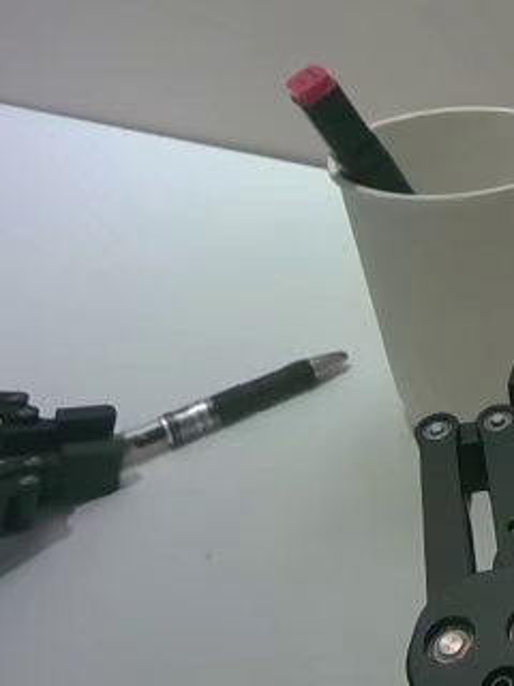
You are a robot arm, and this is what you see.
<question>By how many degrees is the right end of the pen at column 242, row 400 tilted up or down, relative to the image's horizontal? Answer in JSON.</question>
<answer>{"direction": "up", "degrees": 23}</answer>
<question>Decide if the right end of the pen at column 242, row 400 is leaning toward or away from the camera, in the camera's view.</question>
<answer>Away</answer>
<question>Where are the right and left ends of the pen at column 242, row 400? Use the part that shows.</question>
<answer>column 347, row 357 and column 123, row 450</answer>
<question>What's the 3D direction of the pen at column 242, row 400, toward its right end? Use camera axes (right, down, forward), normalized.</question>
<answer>[0.89, -0.33, 0.30]</answer>
